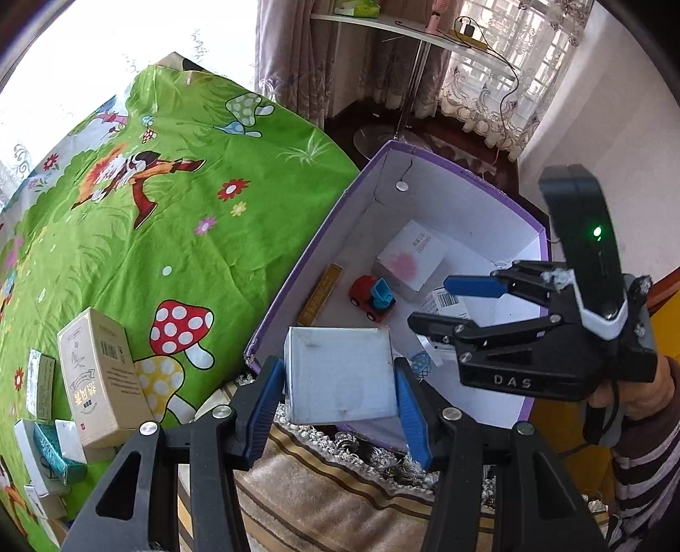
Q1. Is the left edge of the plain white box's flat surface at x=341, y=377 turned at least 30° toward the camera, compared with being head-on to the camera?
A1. no

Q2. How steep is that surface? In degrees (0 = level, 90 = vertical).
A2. 9°

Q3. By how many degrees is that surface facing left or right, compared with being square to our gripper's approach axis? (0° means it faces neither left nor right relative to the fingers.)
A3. 15° right

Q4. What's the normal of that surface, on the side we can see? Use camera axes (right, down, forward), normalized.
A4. (0.24, -0.43, -0.87)

